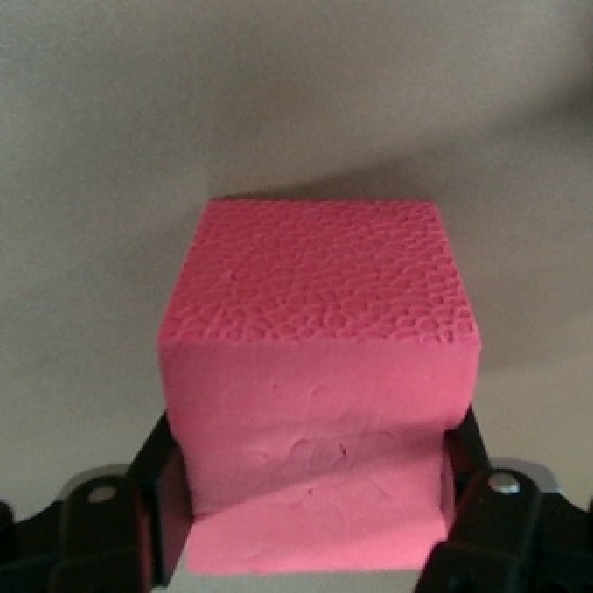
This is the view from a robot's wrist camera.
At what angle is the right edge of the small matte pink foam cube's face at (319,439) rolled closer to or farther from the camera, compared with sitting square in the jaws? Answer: 3° farther.
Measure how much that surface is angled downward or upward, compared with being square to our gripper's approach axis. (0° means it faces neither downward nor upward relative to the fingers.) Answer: 15° down.
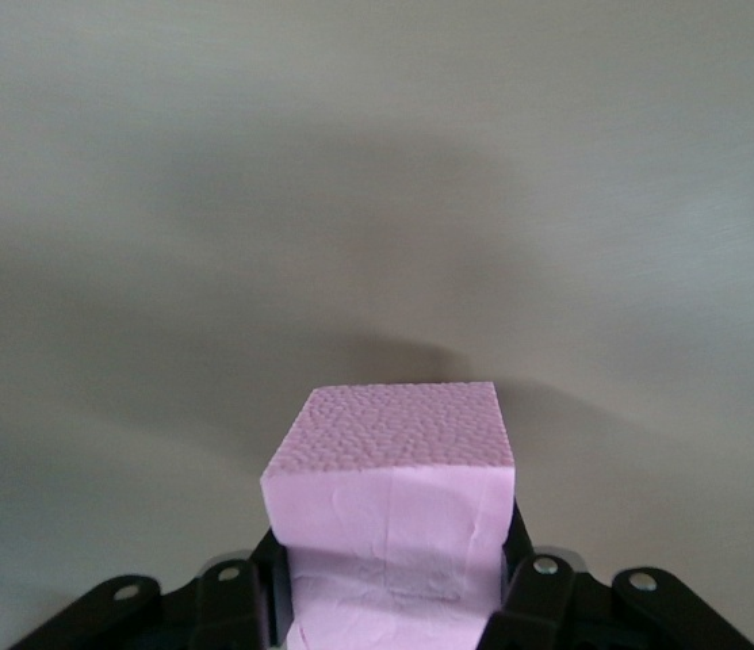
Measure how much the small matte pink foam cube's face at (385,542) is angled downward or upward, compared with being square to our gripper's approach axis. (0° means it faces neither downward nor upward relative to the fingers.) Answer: 5° down.
